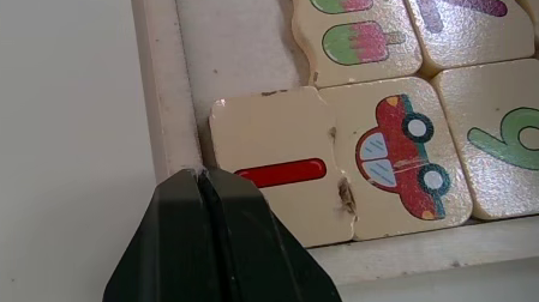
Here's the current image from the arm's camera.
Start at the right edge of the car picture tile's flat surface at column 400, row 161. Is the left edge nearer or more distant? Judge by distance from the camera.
nearer
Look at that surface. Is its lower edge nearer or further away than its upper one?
nearer
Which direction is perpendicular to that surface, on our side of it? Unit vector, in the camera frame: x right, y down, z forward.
[0.19, -0.26, -0.95]
